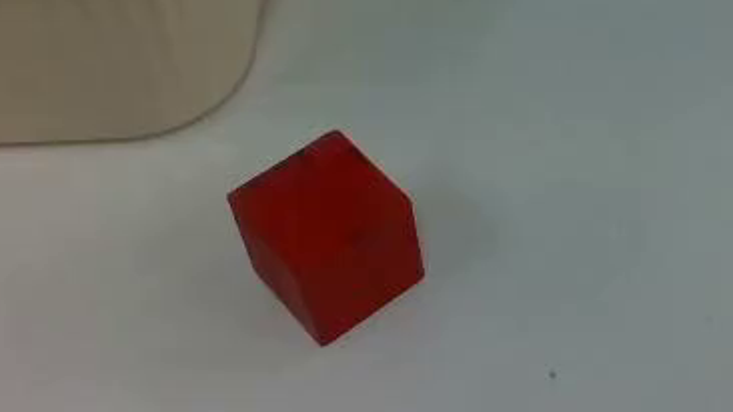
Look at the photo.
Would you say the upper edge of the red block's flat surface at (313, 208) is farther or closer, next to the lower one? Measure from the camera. Farther
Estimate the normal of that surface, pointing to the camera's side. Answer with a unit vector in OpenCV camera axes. (-0.08, -0.60, -0.80)
